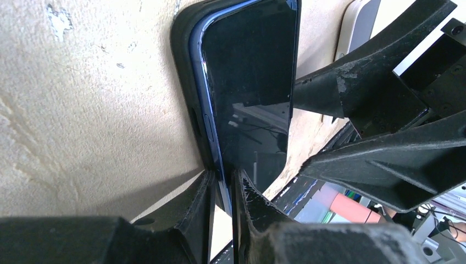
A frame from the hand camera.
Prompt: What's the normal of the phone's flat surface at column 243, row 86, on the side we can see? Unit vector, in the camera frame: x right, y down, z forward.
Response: x=0.66, y=0.44, z=-0.61

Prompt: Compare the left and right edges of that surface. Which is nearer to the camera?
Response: the left edge

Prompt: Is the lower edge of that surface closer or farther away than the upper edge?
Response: farther away

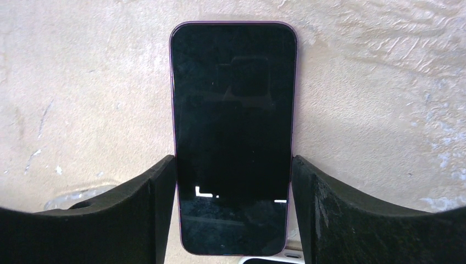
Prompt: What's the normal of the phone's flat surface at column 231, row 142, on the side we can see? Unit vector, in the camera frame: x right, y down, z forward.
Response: x=-0.07, y=0.20, z=-0.98

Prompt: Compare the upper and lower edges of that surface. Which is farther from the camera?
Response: the lower edge

